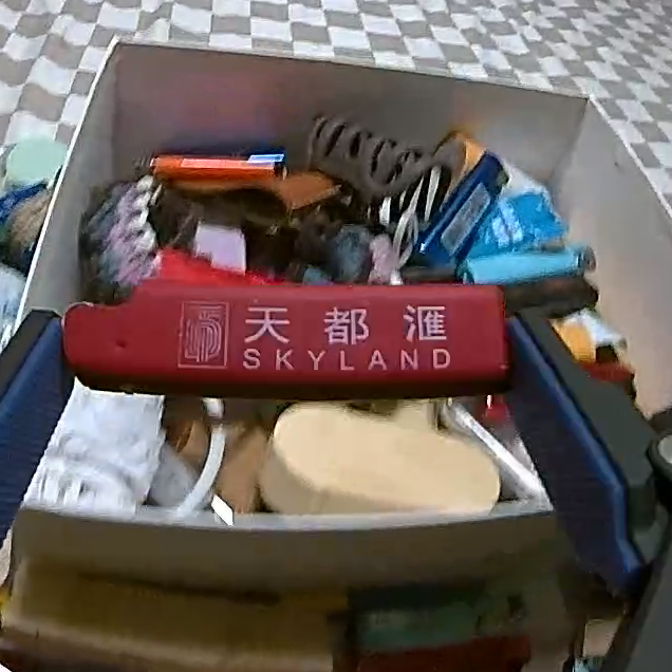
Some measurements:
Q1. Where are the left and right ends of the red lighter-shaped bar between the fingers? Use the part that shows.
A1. x=61, y=336 and x=509, y=334

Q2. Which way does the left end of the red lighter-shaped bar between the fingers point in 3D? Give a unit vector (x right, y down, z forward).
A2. (-1.00, 0.02, 0.00)

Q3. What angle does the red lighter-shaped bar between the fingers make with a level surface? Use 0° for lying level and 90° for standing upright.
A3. 13 degrees

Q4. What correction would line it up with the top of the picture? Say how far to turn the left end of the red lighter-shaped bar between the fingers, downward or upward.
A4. 0 degrees

